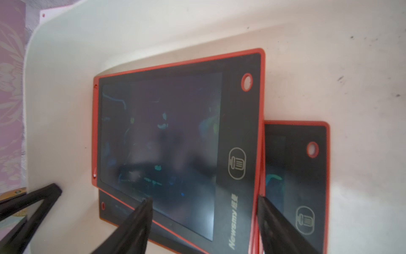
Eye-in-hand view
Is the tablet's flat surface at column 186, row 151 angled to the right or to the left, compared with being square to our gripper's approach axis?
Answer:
to the left
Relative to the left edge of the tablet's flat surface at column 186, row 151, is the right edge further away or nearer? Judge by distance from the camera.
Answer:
nearer
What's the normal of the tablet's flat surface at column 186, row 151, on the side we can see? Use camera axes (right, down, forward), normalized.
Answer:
x=-0.49, y=0.02, z=-0.87
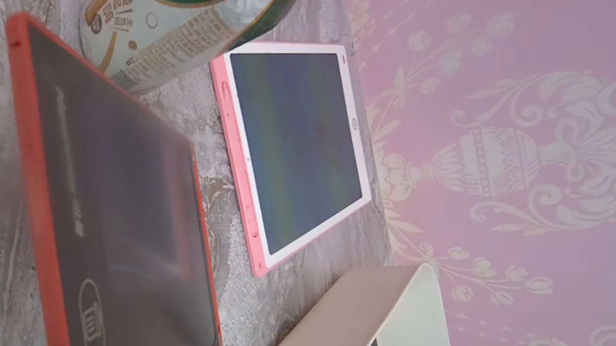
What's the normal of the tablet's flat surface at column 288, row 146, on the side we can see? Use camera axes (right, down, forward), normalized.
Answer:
x=0.90, y=-0.15, z=-0.41
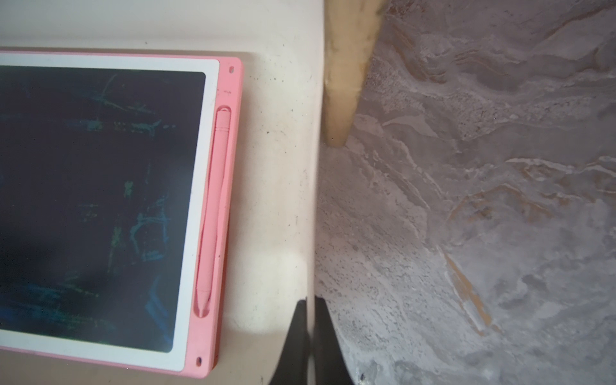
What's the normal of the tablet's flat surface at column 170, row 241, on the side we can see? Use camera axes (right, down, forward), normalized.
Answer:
x=-0.07, y=-0.13, z=-0.99
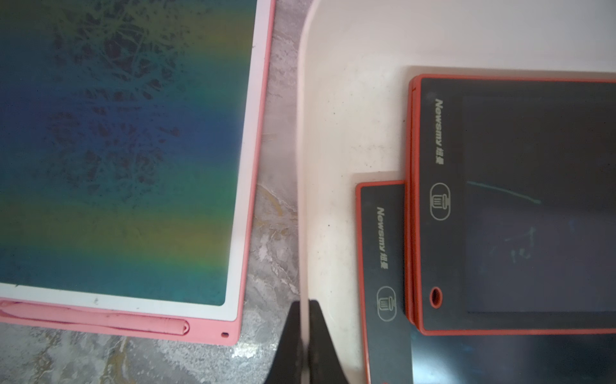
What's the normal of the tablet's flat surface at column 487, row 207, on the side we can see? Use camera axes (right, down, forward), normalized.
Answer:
x=0.04, y=-0.03, z=-1.00
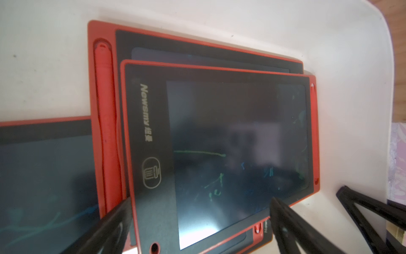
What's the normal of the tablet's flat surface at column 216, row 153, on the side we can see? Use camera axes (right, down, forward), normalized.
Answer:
x=0.45, y=0.02, z=-0.89
